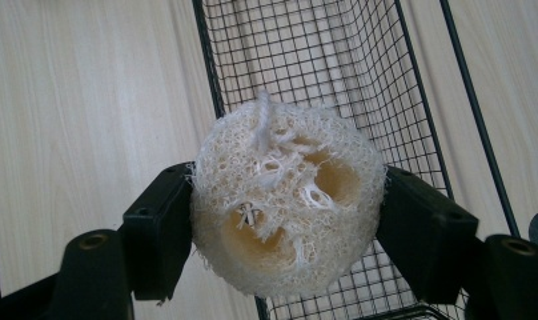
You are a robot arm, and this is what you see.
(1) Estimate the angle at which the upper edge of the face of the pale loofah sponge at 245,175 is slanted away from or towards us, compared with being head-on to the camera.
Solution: towards by 13°
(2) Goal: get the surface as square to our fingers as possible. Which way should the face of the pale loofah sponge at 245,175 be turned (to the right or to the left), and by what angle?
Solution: turn it left by 1°
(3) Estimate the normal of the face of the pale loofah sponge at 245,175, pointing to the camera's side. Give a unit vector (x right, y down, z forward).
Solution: x=0.06, y=0.17, z=-0.98
